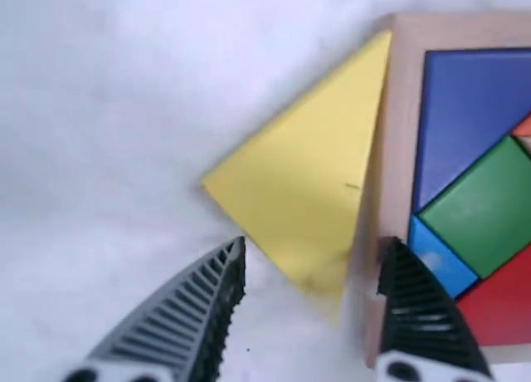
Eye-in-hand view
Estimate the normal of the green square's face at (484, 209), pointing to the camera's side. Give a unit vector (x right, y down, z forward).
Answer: x=0.03, y=0.34, z=-0.94
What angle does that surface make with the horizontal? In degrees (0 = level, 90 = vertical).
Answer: 2 deg
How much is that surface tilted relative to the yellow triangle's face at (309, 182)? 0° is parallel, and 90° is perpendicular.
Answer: 1 deg
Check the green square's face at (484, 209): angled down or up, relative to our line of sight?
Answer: Down
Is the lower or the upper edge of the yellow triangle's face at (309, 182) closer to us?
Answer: Upper
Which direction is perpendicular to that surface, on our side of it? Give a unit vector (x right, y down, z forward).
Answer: x=0.04, y=0.35, z=-0.93
